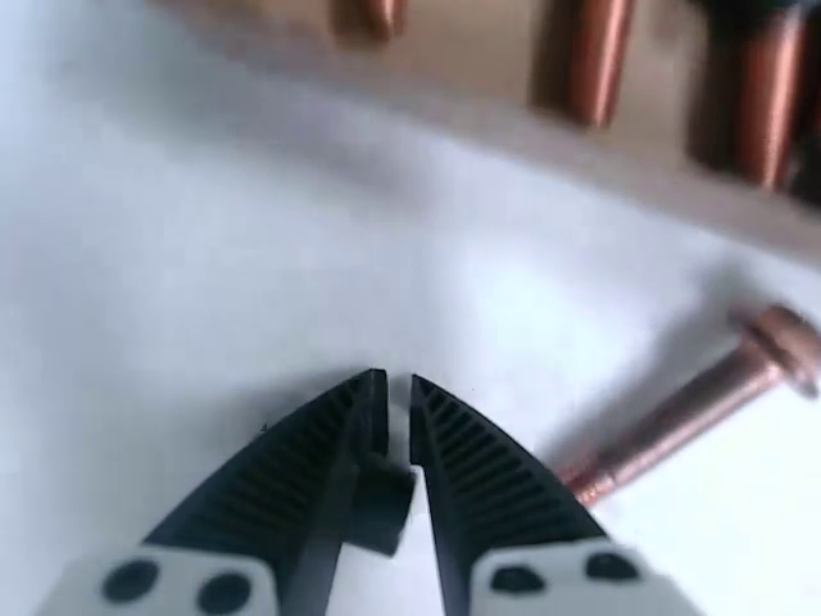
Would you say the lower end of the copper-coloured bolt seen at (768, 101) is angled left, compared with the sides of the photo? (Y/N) Y
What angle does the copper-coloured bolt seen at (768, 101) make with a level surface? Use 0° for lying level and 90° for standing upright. 9°
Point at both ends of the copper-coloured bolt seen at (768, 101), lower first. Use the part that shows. (755, 188) and (781, 7)
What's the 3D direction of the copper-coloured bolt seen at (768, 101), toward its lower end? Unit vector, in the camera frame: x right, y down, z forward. (0.02, 0.95, 0.31)
